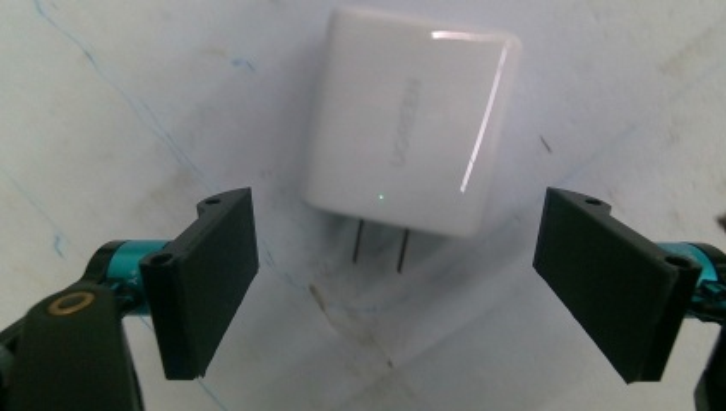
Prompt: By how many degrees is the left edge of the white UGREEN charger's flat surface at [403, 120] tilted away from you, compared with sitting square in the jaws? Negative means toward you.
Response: 5

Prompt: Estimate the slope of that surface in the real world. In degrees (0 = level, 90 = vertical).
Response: 0°

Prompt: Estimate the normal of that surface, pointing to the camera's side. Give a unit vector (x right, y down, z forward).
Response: x=-0.08, y=0.12, z=-0.99

